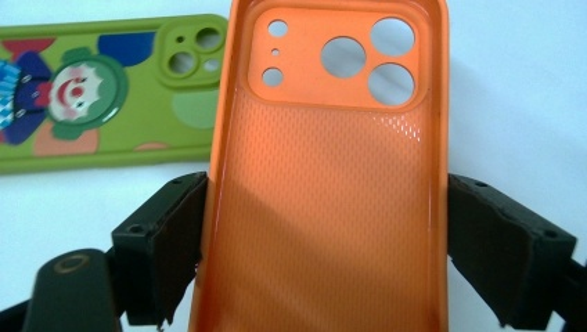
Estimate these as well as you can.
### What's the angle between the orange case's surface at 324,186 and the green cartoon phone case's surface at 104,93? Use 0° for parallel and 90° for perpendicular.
1°.

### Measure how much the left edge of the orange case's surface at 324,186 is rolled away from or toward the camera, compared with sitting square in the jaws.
Away by 3°.

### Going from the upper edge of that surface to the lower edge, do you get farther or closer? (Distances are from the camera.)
Closer.

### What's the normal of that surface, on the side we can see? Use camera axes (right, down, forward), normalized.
[-0.04, -0.21, -0.98]

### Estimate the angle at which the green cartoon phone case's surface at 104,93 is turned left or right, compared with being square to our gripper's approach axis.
Left by 3°.

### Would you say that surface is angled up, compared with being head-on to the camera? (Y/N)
Y

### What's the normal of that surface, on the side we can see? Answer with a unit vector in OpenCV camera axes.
[-0.03, -0.23, -0.97]

